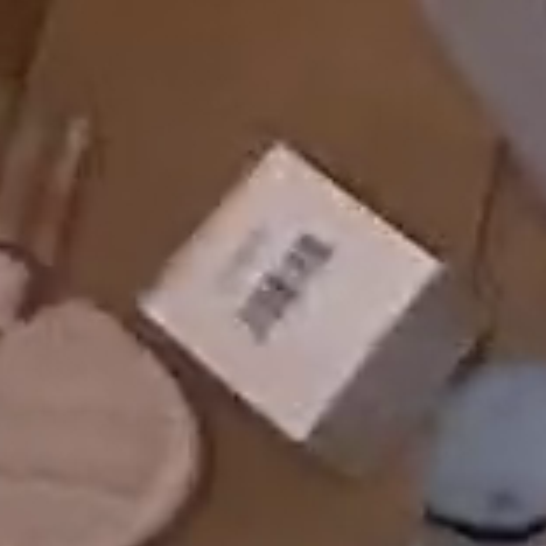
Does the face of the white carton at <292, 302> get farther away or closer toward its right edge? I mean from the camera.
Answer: Closer
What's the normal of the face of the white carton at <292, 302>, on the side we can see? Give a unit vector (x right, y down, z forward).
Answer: x=-0.38, y=-0.29, z=-0.88
